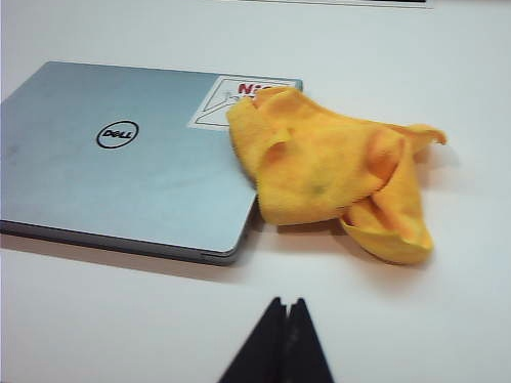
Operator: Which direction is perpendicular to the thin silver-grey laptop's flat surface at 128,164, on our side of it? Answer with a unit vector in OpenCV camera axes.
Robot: (-0.18, -0.65, -0.74)
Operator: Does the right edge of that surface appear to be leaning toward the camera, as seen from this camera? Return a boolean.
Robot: True
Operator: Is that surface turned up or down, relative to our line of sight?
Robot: Up
